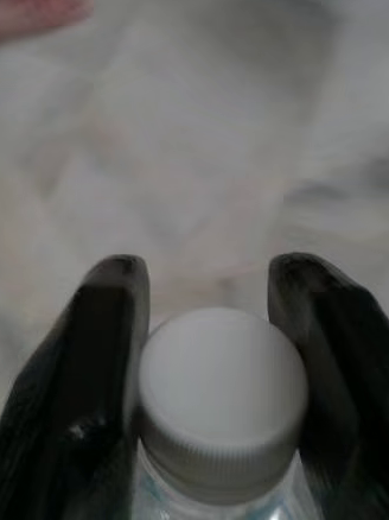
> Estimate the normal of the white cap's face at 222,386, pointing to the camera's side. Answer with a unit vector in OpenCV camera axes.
[0.01, -0.74, -0.67]
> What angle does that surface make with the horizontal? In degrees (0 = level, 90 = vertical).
38 deg.
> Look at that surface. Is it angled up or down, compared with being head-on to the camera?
Up.
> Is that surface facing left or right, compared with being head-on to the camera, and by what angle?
Right by 4 deg.
